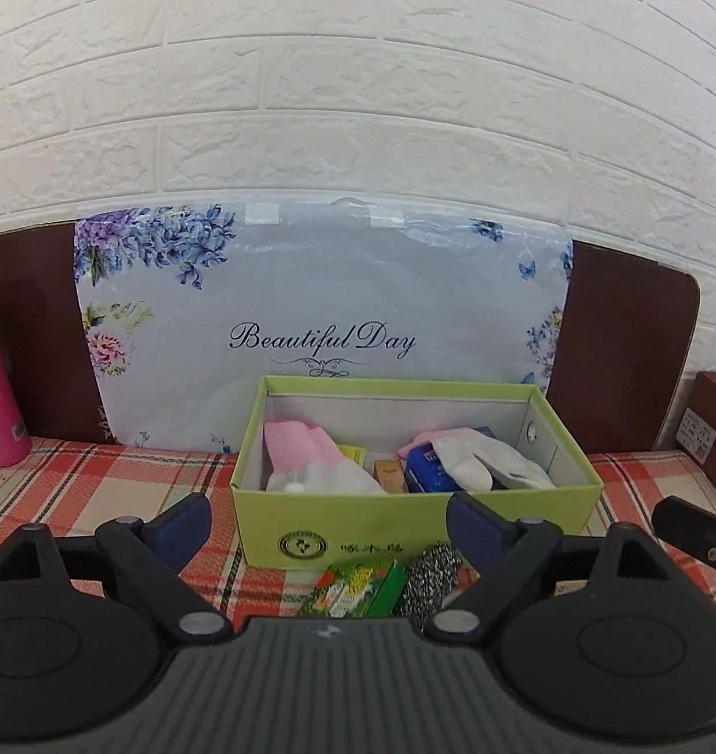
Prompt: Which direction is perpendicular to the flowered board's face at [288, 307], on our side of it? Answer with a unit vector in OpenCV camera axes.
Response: x=0.06, y=0.44, z=-0.90

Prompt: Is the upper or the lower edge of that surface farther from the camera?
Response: lower

